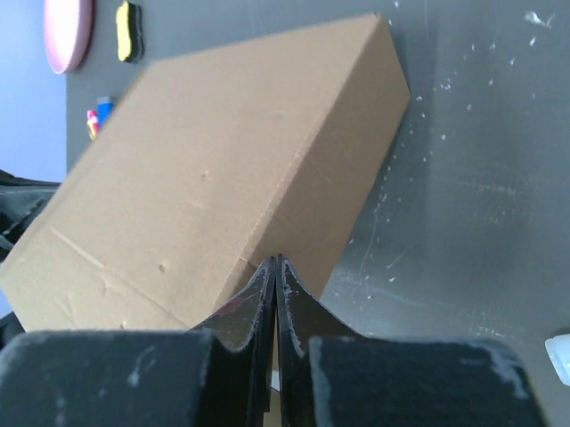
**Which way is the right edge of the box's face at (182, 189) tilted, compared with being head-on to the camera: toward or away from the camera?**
toward

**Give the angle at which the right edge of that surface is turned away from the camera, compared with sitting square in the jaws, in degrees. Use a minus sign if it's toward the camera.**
-32

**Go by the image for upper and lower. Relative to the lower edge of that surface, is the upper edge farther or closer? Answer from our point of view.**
farther

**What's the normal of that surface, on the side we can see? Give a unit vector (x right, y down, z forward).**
x=-0.51, y=-0.48, z=-0.71

